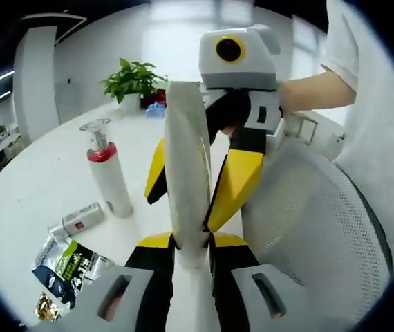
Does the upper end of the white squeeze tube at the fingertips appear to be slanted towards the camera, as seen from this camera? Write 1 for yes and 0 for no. 1
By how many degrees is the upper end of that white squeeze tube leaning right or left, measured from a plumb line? 6° left.
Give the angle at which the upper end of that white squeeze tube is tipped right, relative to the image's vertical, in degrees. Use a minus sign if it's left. -3
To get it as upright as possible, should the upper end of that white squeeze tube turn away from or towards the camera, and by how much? Turn it 15° towards the camera.
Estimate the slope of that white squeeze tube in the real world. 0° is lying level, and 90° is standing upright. 74°.
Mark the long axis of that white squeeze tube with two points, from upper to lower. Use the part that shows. (182,81) and (192,268)
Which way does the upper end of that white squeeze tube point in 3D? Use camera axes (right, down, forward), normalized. x=-0.02, y=-0.94, z=-0.33
